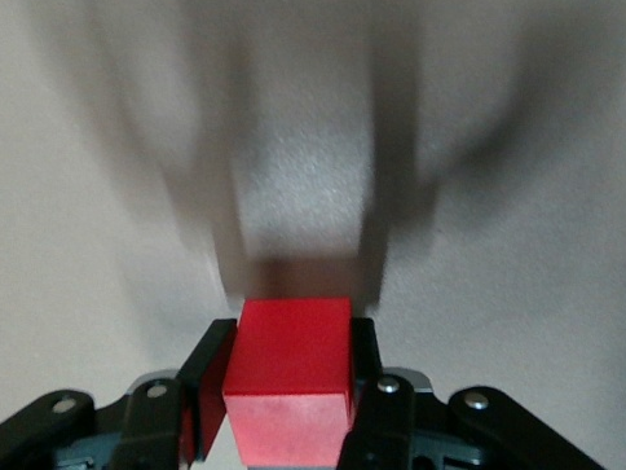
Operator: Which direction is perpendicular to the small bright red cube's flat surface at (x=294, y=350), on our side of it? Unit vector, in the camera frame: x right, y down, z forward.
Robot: x=-0.03, y=-0.85, z=-0.53
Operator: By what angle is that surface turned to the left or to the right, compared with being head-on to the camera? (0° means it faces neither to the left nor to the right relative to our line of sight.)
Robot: 4° to the left
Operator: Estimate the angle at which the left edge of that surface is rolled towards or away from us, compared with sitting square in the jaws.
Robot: 1° away from us
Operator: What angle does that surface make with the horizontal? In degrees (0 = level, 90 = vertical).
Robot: 82°
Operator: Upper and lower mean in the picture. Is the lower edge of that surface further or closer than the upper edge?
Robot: closer
